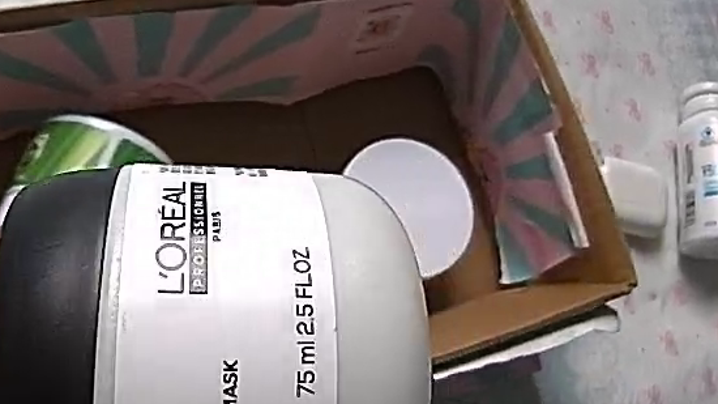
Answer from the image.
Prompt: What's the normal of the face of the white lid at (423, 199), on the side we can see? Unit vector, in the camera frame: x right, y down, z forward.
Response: x=0.32, y=-0.31, z=-0.89

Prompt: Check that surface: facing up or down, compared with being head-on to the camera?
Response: up

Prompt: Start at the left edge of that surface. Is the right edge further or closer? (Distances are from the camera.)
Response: further

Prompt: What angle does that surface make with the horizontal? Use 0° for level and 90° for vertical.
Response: 0 deg

